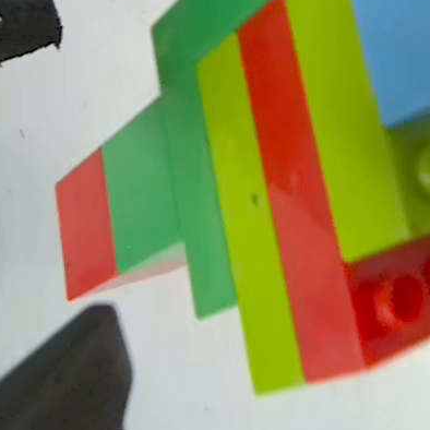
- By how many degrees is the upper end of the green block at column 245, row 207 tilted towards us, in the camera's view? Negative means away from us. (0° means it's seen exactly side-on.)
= -6
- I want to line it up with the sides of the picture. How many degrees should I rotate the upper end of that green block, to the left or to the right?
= Turn it 11 degrees right.
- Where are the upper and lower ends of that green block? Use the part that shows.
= column 213, row 40 and column 281, row 392
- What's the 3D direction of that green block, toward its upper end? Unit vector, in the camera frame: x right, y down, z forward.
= x=-0.24, y=-0.97, z=0.10
